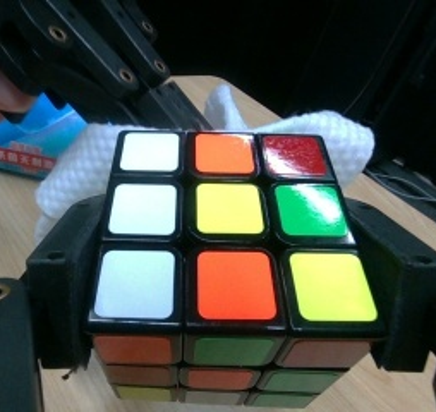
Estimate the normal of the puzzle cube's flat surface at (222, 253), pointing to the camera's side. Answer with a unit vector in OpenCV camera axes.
x=0.09, y=-0.63, z=-0.77
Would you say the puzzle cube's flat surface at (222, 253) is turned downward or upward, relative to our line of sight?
Upward.
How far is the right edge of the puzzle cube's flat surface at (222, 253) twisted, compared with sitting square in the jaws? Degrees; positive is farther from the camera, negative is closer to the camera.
0
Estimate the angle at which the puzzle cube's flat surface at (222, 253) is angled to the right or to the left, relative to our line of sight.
To the right by 7°.
